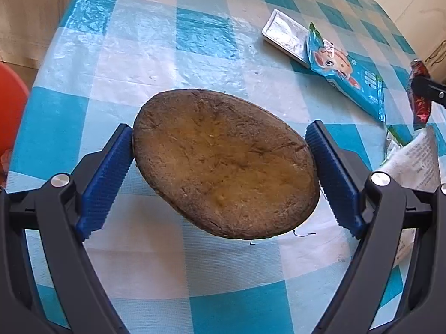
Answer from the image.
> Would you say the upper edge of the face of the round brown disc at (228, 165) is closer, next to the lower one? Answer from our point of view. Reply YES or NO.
NO
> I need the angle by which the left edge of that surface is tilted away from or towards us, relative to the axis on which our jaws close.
2 degrees towards us
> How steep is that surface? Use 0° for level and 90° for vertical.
19 degrees
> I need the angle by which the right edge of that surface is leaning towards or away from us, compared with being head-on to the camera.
5 degrees away from us
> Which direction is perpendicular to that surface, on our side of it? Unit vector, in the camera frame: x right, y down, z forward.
x=0.06, y=-0.28, z=-0.96
